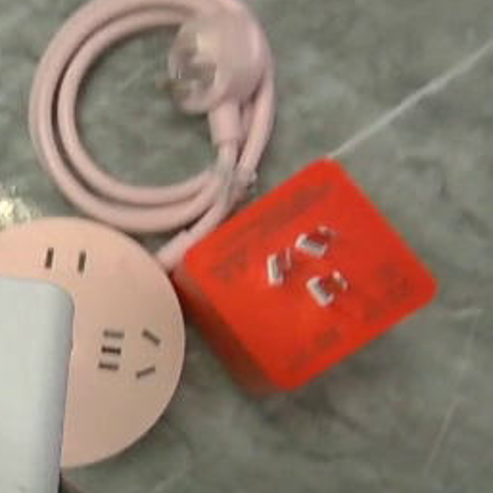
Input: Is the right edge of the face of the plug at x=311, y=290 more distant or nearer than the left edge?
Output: more distant
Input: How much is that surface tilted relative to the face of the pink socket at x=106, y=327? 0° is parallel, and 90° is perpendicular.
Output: 3°
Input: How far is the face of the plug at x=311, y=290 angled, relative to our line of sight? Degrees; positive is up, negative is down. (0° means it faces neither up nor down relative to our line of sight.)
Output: 10
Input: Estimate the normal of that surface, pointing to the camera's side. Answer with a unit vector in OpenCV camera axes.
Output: [0.19, -0.22, -0.96]
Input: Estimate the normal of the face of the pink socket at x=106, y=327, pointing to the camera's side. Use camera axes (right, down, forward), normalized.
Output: [0.21, -0.17, -0.96]
